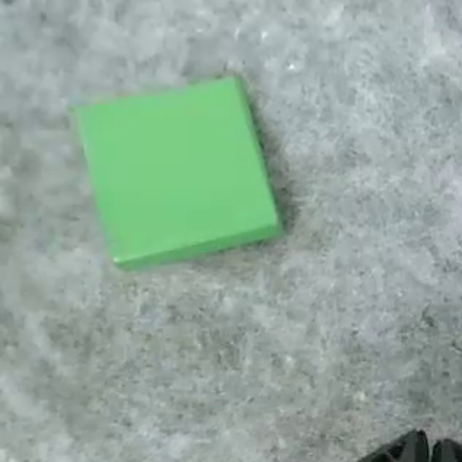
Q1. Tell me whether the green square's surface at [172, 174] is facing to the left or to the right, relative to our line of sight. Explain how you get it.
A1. Normal (right, down, forward): (-0.20, -0.27, -0.94)
Result: left

